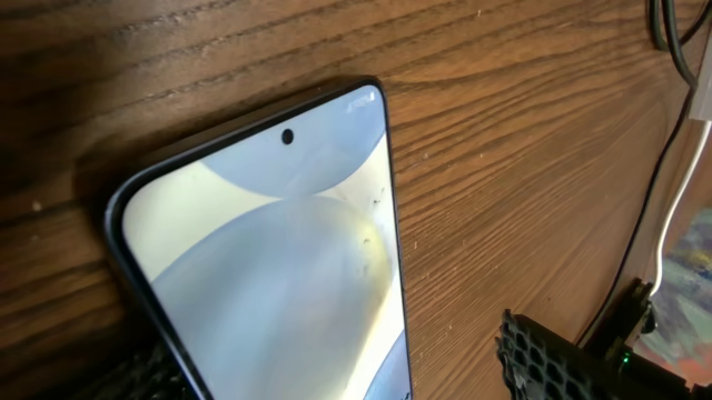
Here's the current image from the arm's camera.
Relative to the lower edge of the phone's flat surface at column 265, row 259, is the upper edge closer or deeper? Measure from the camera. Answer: closer
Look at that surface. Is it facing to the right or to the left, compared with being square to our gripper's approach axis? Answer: to the right
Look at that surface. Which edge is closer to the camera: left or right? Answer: the left edge
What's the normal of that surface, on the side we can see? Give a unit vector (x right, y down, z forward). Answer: (0.69, 0.24, -0.68)
